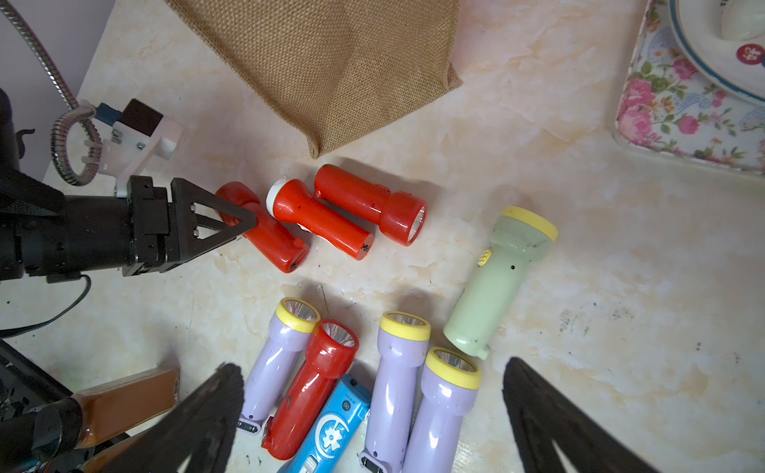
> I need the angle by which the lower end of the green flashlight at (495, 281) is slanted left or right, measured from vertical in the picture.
30 deg left
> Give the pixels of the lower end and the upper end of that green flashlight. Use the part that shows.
(457, 347) and (535, 213)
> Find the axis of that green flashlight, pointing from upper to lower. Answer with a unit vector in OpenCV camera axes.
x=-0.51, y=0.86, z=0.08
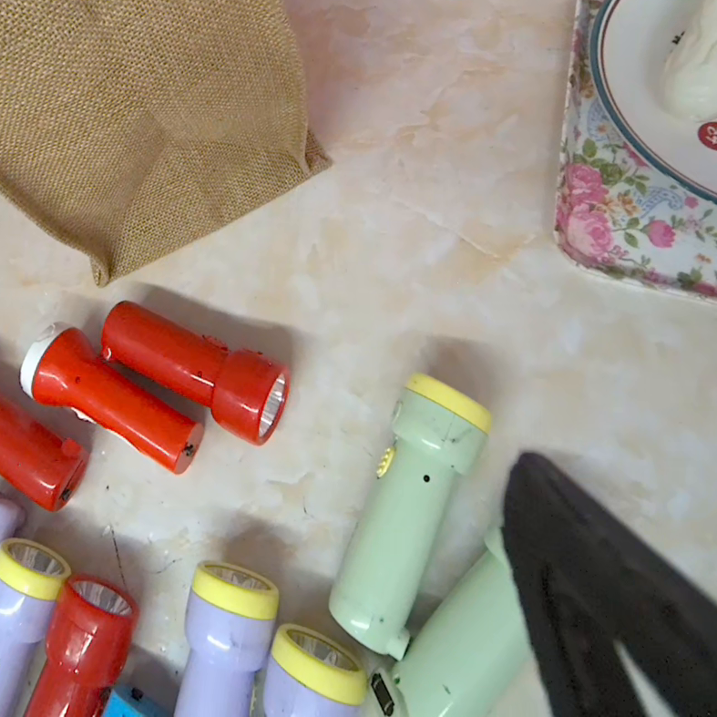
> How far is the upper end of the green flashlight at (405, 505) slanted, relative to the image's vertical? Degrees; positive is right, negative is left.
21
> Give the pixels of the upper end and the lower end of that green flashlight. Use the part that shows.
(450, 386) and (355, 639)
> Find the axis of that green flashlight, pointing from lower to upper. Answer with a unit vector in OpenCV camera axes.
x=0.43, y=-0.90, z=0.06
